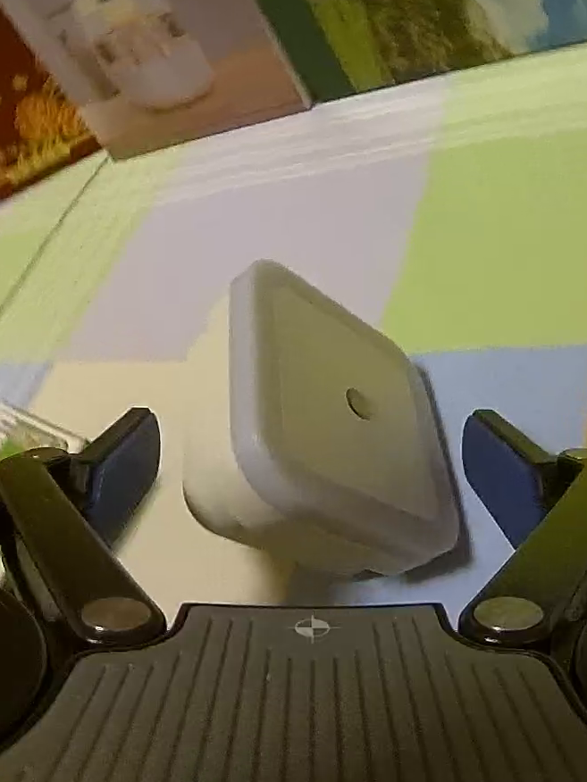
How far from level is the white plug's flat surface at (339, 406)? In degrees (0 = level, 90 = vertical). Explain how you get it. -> Normal (right, down, forward): [0.65, -0.50, -0.58]
Up: [-0.44, -0.53, -0.73]
Result: 66 degrees.
